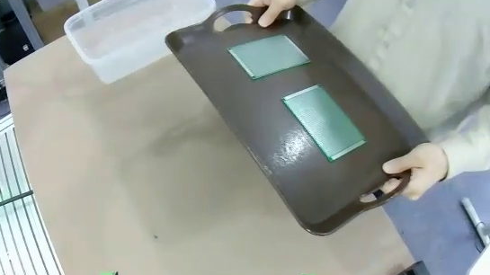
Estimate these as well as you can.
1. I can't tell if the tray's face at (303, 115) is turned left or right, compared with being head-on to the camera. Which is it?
right
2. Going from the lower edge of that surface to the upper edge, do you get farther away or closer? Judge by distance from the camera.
farther away
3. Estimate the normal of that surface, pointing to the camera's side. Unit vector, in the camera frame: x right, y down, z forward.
[0.13, -0.53, -0.84]
